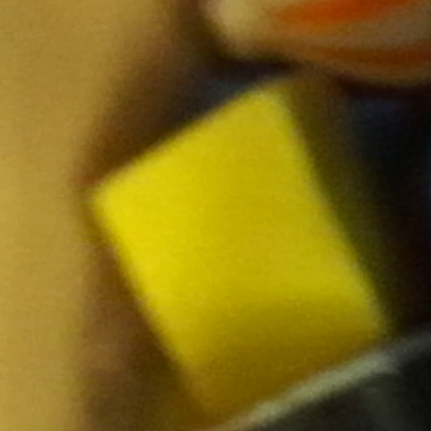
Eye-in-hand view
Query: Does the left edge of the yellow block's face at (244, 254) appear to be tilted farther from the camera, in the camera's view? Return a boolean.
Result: true
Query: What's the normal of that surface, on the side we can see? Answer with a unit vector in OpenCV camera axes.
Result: x=-0.48, y=0.17, z=-0.86
